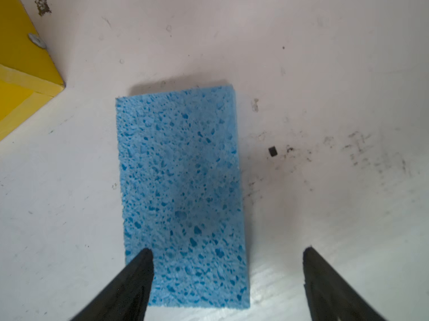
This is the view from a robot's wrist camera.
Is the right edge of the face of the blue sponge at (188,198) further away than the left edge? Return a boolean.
False
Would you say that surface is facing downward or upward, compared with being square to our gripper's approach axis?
Upward.
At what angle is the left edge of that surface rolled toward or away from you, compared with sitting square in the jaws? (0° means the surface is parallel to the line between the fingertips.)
Away from me by 7 degrees.
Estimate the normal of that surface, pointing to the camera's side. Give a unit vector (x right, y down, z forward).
(-0.19, 0.03, -0.98)
